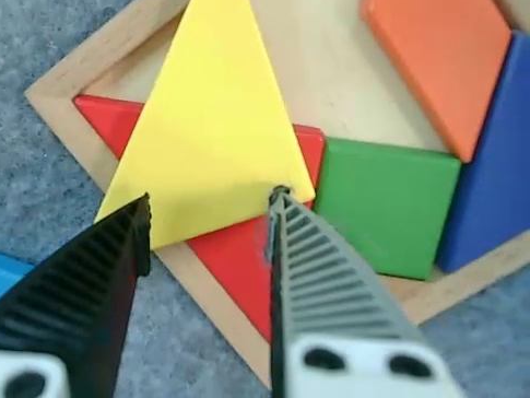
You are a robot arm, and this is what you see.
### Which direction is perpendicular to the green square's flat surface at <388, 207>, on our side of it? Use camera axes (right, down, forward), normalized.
(0.08, 0.37, -0.93)

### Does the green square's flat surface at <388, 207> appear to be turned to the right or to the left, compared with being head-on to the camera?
right

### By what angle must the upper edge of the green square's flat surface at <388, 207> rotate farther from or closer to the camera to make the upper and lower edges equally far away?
turn it 23° farther from the camera

